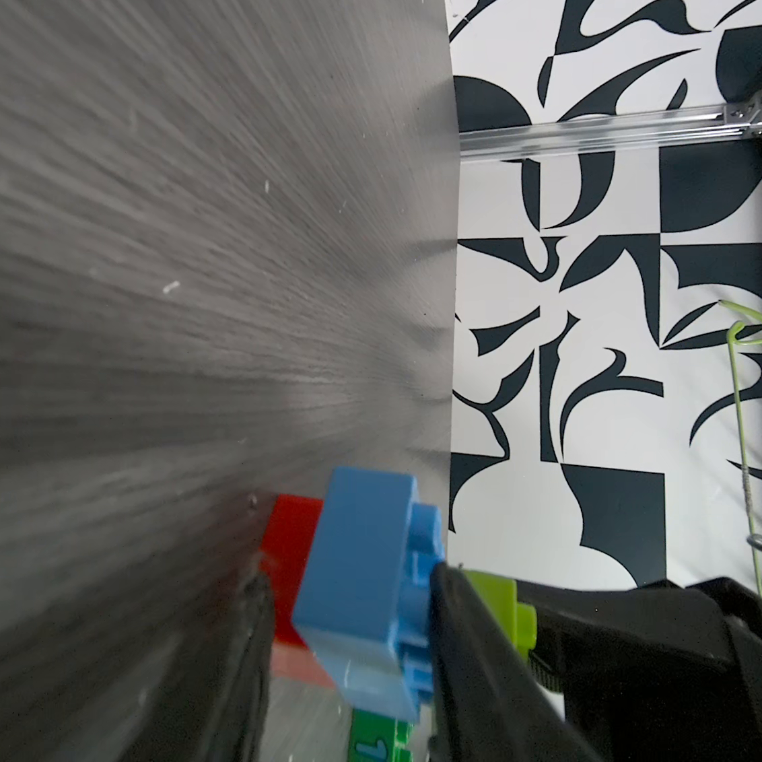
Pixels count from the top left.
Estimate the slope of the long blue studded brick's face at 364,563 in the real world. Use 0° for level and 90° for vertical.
86°

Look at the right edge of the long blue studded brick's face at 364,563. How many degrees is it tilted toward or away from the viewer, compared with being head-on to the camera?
6° toward the viewer

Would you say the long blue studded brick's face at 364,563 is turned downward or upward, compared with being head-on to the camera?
Upward

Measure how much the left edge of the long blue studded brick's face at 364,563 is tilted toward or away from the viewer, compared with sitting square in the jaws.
8° away from the viewer

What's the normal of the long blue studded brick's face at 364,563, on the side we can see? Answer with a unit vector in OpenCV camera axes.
(-0.08, -0.59, -0.81)

